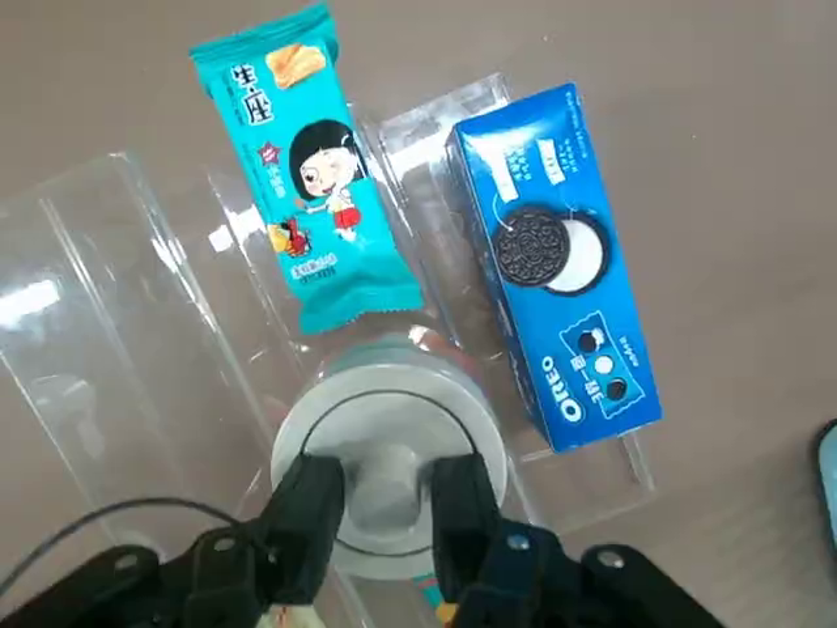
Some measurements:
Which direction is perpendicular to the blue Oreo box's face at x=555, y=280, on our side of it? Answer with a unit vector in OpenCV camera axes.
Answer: x=0.01, y=0.15, z=-0.99
